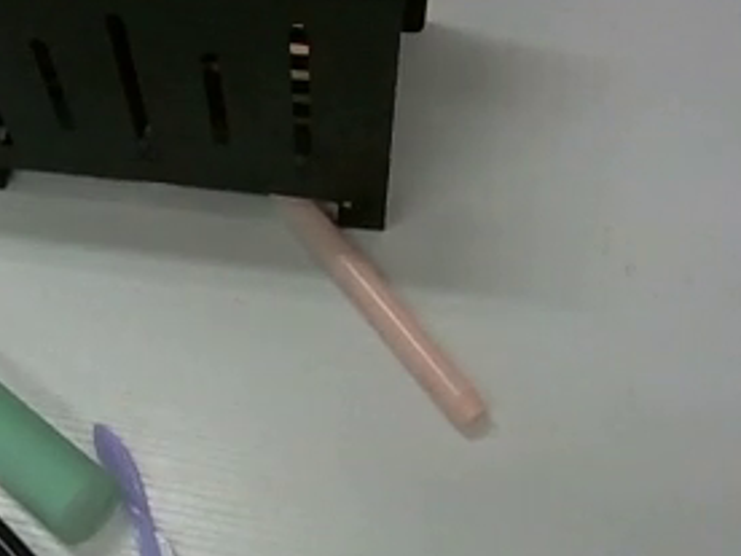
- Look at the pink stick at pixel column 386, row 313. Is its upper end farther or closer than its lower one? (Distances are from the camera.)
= Farther.
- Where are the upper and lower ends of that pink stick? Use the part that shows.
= column 287, row 196 and column 485, row 432
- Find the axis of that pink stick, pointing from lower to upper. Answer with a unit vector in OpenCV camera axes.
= [-0.60, -0.71, 0.37]
